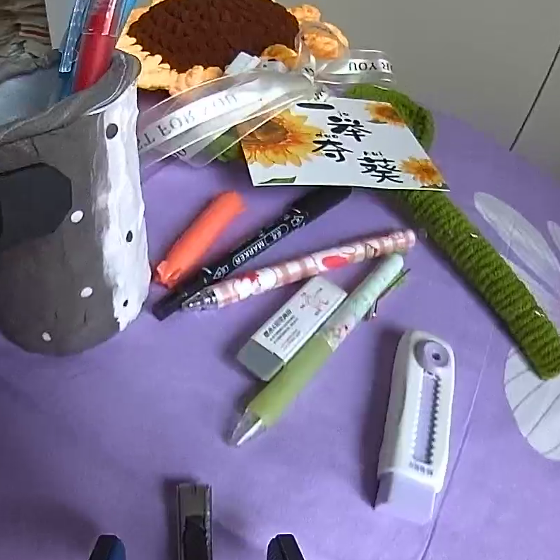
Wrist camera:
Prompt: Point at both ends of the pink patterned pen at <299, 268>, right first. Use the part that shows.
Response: <416, 236> and <183, 308>

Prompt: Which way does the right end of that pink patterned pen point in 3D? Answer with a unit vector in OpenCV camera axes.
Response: x=0.84, y=-0.29, z=0.47

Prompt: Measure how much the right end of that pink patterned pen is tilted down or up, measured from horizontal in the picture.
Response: 17 degrees up

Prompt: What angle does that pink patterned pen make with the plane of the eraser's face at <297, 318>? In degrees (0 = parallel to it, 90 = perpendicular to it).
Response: 2 degrees

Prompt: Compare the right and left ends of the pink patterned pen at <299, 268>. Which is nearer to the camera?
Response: left

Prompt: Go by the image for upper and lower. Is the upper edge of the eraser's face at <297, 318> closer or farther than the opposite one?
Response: farther

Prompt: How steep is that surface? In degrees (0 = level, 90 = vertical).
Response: 2 degrees

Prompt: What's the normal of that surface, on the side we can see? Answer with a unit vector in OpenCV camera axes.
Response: x=0.20, y=-0.69, z=-0.70

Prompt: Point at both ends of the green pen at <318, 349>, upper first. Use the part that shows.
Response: <403, 253> and <231, 445>

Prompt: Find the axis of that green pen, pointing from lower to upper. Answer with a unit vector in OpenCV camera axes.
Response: x=0.58, y=-0.52, z=0.62

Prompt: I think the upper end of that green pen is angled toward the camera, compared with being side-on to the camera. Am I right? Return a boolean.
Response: false

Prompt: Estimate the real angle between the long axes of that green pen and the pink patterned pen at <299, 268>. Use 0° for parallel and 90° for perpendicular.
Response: 22 degrees

